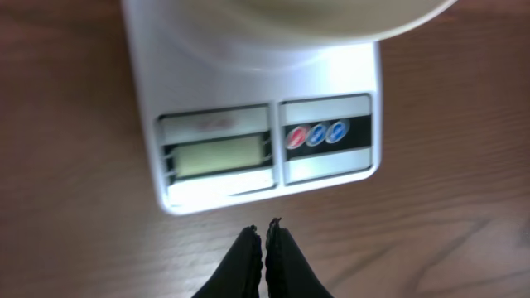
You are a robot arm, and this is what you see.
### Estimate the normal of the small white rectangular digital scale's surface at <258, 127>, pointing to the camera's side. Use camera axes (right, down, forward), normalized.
(0.26, 0.16, -0.95)

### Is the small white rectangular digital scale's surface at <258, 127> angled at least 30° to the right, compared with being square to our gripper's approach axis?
No.

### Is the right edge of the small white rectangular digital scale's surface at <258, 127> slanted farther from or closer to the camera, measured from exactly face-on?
Farther.

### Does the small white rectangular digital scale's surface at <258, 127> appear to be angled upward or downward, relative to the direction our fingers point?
Up.

